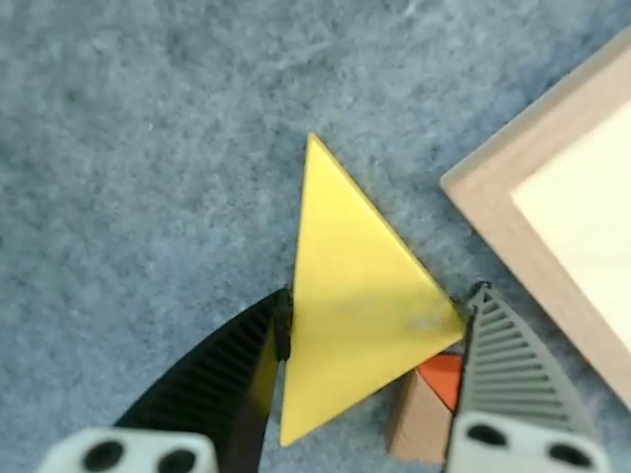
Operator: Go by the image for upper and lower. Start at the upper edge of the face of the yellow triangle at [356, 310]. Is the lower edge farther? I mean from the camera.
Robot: Yes.
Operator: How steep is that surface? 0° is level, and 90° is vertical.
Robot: 7°.
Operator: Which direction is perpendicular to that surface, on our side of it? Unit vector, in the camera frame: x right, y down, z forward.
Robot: (-0.11, 0.37, -0.92)
